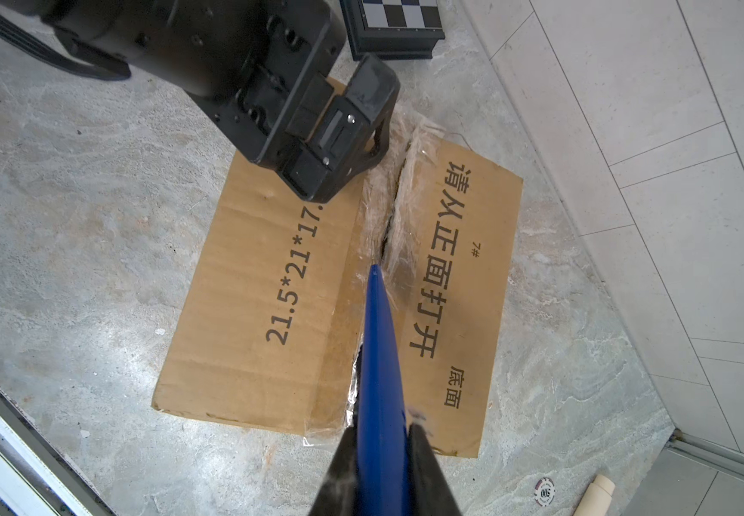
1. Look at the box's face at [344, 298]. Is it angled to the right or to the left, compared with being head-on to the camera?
right
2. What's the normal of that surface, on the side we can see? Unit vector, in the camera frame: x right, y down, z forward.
x=0.27, y=-0.11, z=-0.96
